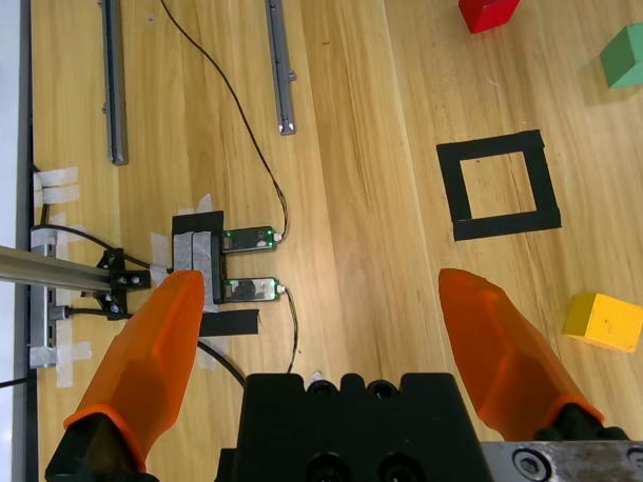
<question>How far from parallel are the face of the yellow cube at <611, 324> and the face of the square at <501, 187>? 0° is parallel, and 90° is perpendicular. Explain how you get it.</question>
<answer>Normal (right, down, forward): (-0.07, -0.20, -0.98)
Other normal: (-0.07, -0.20, -0.98)
Result: 0°</answer>
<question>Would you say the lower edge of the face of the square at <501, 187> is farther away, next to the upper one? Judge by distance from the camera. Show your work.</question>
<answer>Normal (right, down, forward): (-0.07, -0.20, -0.98)
Result: no</answer>
